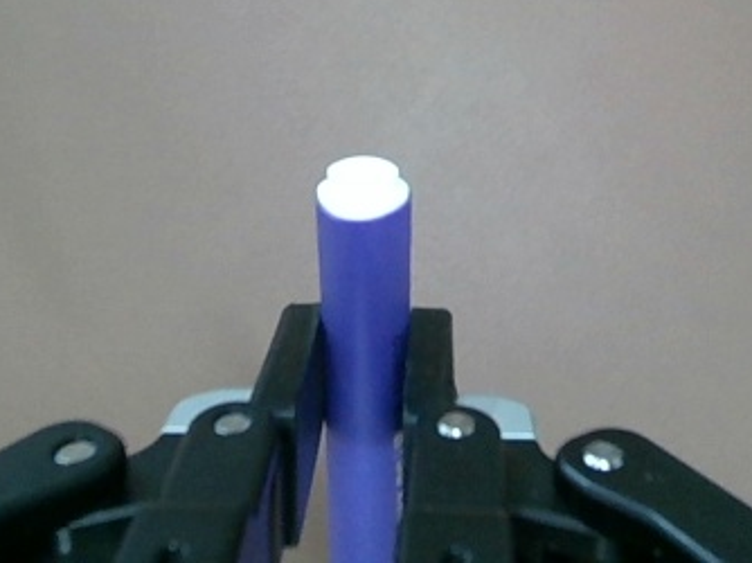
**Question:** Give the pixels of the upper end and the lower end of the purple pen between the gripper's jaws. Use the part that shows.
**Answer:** (366, 156) and (362, 562)

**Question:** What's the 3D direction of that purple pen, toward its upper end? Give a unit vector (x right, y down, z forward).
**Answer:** [0.01, -0.83, -0.55]

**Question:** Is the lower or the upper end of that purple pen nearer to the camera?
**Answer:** Upper.

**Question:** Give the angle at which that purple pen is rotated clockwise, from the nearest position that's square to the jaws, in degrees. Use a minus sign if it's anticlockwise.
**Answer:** 3

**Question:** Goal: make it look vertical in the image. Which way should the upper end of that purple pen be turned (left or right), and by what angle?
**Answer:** 0 degrees.

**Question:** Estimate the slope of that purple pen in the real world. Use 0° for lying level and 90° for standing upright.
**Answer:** 37 degrees.

